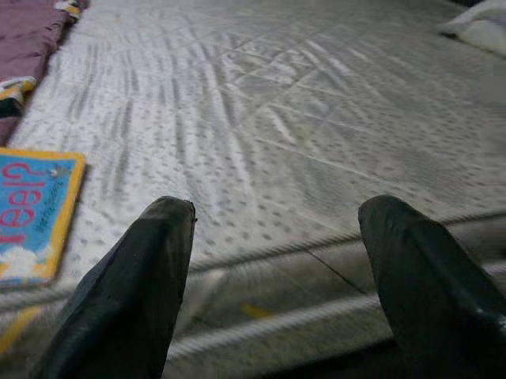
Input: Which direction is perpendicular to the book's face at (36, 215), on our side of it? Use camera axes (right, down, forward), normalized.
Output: x=0.22, y=-0.73, z=-0.65
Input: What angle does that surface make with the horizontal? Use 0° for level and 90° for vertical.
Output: 11°
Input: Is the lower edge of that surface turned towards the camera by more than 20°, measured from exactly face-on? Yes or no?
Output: yes
